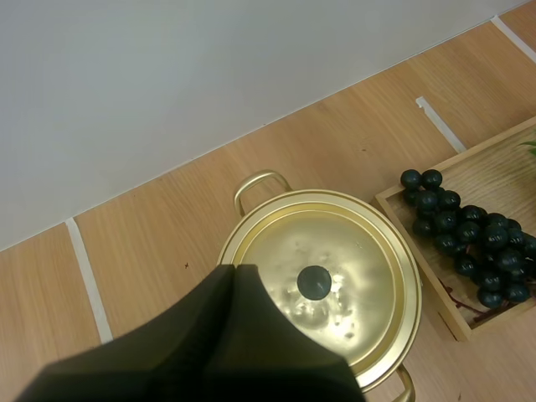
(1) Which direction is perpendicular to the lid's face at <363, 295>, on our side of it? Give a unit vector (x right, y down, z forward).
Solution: [-0.07, -0.34, -0.94]
